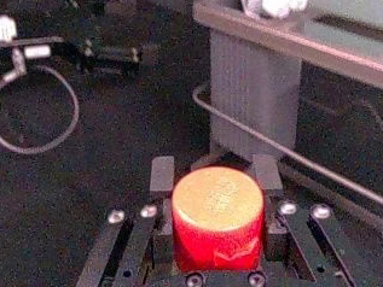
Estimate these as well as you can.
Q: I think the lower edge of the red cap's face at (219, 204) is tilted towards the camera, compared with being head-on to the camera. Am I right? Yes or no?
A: Yes.
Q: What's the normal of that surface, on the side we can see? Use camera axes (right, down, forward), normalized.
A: x=-0.02, y=-0.82, z=-0.57
